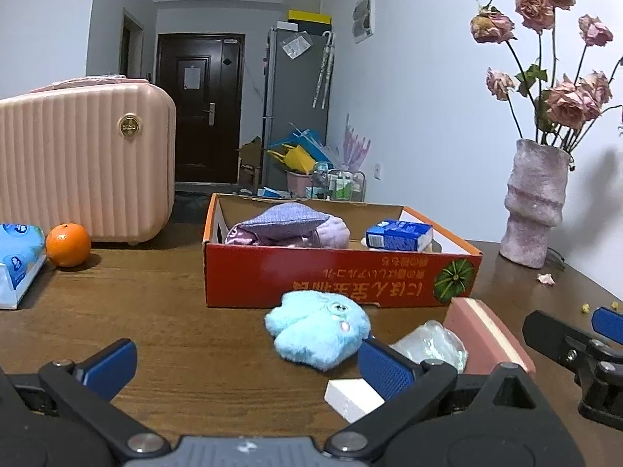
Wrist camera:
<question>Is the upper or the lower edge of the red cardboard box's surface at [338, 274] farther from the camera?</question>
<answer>The lower edge.</answer>
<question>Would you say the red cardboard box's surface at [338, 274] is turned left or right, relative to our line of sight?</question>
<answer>Right.</answer>
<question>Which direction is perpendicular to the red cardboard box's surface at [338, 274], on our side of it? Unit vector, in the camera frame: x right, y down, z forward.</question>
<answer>[0.21, 0.37, -0.91]</answer>
